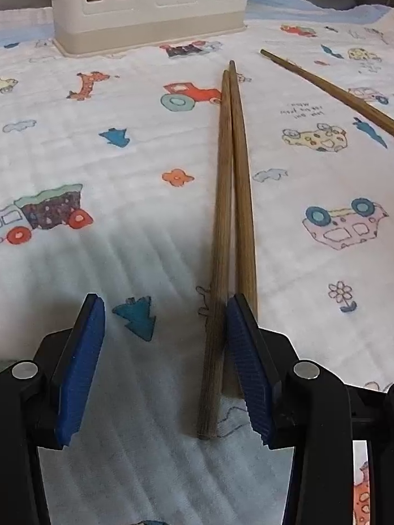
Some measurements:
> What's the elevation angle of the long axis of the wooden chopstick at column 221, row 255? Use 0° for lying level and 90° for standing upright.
0 degrees
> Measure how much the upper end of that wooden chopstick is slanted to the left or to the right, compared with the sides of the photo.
3 degrees right
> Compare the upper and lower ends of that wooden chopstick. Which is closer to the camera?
lower
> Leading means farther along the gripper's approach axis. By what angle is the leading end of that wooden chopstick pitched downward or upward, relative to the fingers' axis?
36 degrees up
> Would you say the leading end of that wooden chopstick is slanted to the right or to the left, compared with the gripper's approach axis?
right
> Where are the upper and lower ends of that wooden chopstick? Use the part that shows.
column 225, row 70 and column 205, row 438
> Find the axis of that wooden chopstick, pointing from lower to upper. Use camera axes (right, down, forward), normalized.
(0.08, -0.85, 0.53)
